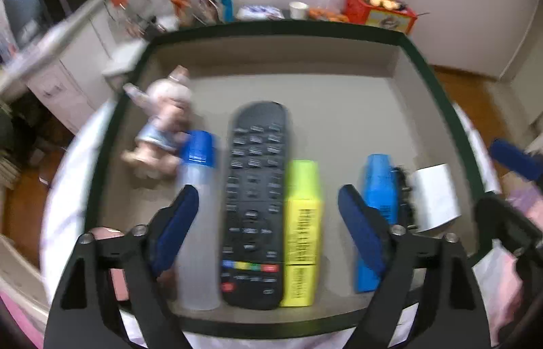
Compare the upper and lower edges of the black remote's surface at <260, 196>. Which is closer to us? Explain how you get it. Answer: Normal (right, down, forward): (0.00, -0.28, -0.96)
Result: the lower edge
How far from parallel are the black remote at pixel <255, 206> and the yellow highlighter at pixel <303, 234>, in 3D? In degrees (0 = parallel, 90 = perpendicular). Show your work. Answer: Ends: lower <252, 309>; upper <260, 100>
Axis, upper to lower (right, down, forward): (-0.02, 0.96, -0.28)
Other ends: upper <304, 159>; lower <298, 307>
Other axis, lower to upper: (0.05, -0.96, 0.27)
Result: 2°
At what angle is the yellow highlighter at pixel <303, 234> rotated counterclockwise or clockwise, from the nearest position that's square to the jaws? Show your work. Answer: Ends: upper <304, 159>; lower <298, 307>
Axis, lower to upper (right, down, forward): (0.05, -0.96, 0.27)
Fingers: (-0.03, -0.46, 0.89)
Result: 5° clockwise
